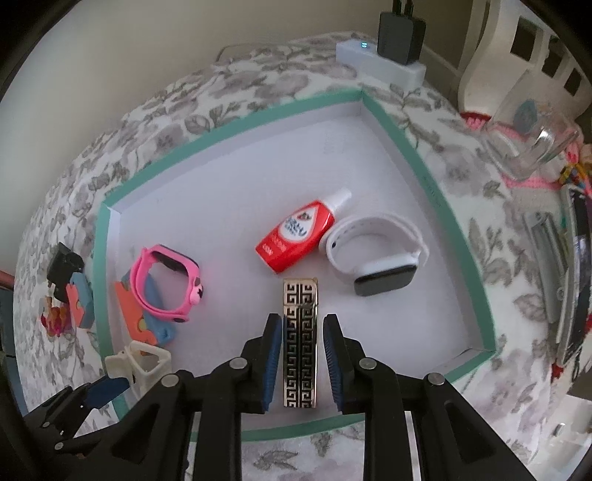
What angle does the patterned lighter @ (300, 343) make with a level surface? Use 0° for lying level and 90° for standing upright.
1 degree.
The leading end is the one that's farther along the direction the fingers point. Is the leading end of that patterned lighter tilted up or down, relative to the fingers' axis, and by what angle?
62 degrees up.
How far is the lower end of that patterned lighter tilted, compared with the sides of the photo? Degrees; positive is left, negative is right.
1
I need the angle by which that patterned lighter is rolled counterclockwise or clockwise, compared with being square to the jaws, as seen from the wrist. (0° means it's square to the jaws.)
1 degree clockwise.
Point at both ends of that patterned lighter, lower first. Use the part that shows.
(299, 407) and (301, 278)
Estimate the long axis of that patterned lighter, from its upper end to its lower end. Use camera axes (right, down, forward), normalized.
x=-0.02, y=0.95, z=-0.32
